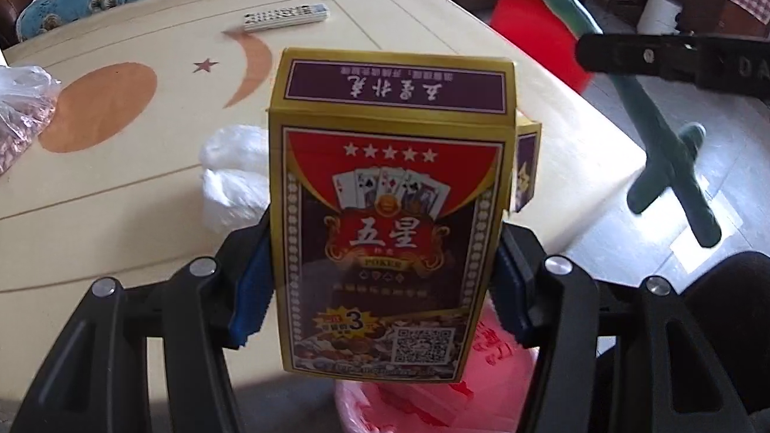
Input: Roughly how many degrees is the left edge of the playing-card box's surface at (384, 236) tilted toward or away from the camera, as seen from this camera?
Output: away by 4 deg
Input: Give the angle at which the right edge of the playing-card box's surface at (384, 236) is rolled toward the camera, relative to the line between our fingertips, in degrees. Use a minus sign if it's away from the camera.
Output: 5
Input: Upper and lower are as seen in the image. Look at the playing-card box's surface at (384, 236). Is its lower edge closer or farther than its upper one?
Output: farther
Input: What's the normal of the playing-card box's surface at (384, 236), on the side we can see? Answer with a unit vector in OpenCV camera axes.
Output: (-0.07, 0.42, -0.91)
